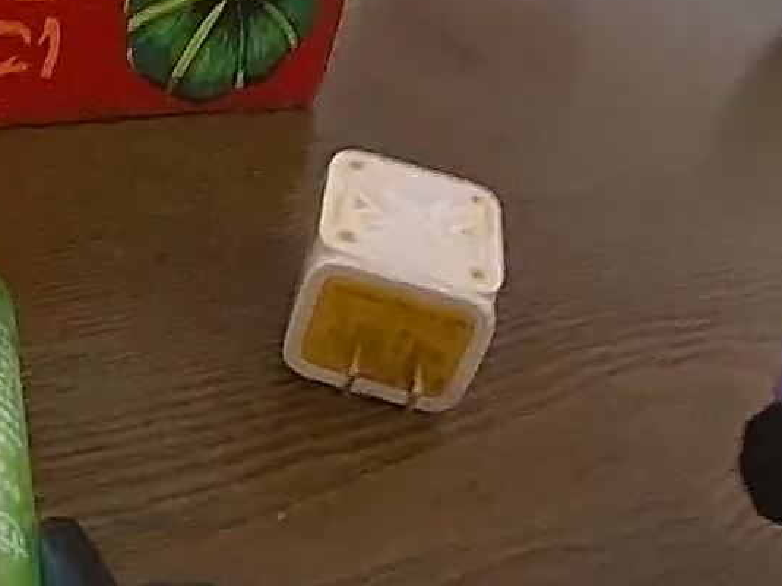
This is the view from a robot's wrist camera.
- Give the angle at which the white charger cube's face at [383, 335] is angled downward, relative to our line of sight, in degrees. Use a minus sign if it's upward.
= 39
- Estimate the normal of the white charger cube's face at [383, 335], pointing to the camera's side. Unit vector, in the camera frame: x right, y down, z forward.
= x=-0.03, y=0.60, z=-0.80
